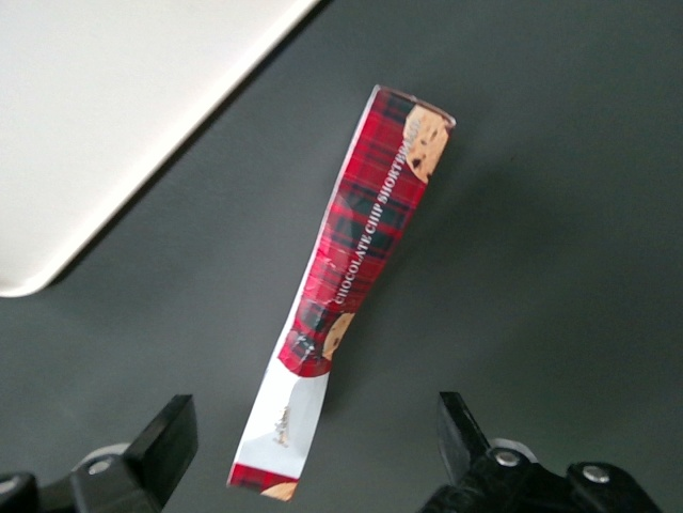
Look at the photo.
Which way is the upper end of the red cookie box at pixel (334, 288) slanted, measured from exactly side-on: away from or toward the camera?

toward

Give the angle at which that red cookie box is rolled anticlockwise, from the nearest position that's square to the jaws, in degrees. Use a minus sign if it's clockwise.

-23

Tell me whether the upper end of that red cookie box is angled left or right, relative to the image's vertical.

right

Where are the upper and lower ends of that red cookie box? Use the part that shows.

(415, 97) and (248, 492)

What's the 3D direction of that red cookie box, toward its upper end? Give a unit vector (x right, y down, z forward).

x=0.37, y=-0.89, z=-0.25

